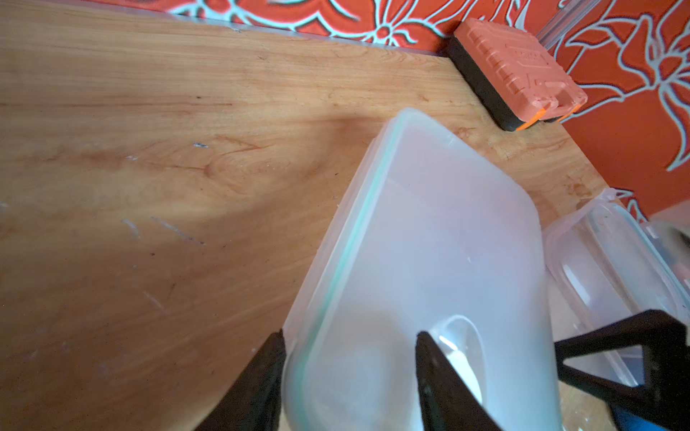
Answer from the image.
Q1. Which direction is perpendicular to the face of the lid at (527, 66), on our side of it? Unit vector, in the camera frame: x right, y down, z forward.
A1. (0.36, -0.42, -0.84)

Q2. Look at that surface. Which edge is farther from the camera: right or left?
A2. The right edge.

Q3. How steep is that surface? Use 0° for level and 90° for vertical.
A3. 1 degree.

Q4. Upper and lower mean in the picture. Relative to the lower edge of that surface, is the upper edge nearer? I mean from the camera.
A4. Nope.

